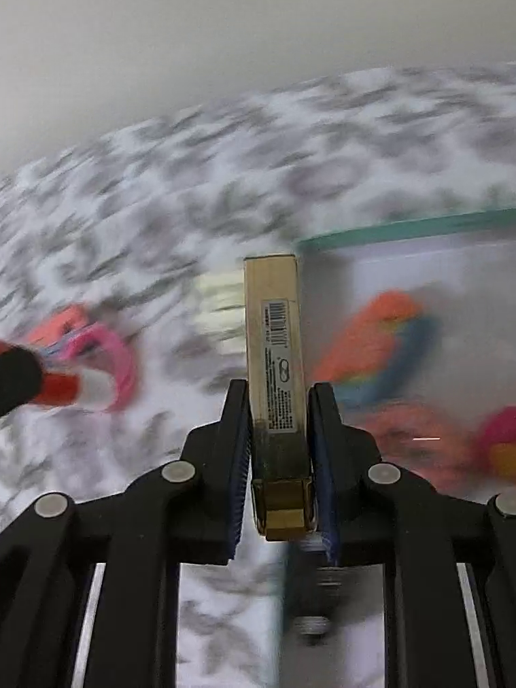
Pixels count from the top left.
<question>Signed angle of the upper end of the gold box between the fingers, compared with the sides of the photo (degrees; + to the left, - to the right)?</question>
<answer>3</answer>
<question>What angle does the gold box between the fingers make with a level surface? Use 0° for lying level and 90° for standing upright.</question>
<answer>11 degrees</answer>
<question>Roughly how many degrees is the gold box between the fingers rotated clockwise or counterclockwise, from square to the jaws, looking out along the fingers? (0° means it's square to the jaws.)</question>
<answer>counterclockwise by 3 degrees</answer>
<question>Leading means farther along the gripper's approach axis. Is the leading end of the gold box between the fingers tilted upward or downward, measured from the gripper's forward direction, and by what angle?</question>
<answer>upward by 53 degrees</answer>
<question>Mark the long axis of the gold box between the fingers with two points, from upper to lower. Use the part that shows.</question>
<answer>(270,254) and (285,541)</answer>
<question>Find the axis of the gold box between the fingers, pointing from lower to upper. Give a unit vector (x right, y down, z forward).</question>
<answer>(-0.03, -0.97, 0.24)</answer>
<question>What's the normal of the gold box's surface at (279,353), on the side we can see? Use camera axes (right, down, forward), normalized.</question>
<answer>(-0.08, -0.26, -0.96)</answer>
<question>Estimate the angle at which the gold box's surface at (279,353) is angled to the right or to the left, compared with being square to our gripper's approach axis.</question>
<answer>to the left by 3 degrees</answer>
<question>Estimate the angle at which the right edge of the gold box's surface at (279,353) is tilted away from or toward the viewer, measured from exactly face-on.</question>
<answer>toward the viewer by 2 degrees</answer>
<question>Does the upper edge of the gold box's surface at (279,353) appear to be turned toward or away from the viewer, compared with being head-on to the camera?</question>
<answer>away from the viewer</answer>
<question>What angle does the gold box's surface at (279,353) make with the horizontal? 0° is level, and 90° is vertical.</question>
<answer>18 degrees</answer>
